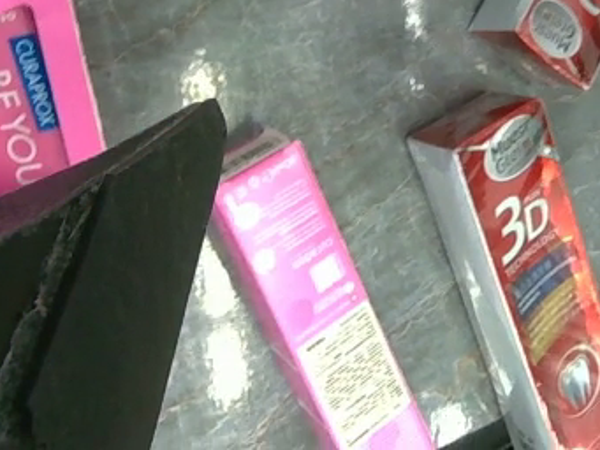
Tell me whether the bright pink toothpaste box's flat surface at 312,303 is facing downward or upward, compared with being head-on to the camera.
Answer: downward
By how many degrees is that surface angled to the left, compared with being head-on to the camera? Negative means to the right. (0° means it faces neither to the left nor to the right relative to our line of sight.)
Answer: -26
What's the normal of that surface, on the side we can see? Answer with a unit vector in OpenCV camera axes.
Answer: [0.39, 0.25, -0.89]
